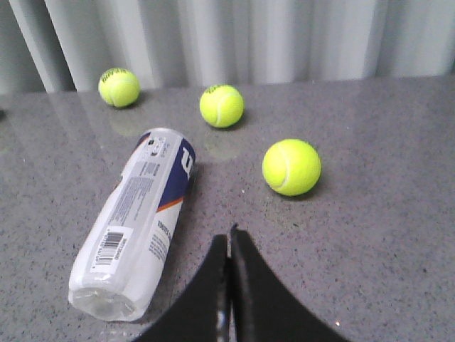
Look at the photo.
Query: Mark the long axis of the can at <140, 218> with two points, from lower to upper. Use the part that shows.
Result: <100, 318> and <174, 130>
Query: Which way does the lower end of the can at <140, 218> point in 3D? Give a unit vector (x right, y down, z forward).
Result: [-0.11, 0.66, -0.74]
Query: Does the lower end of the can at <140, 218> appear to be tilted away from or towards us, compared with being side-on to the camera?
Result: Towards
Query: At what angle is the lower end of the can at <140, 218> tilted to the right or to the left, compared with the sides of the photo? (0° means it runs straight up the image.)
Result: Left by 21 degrees
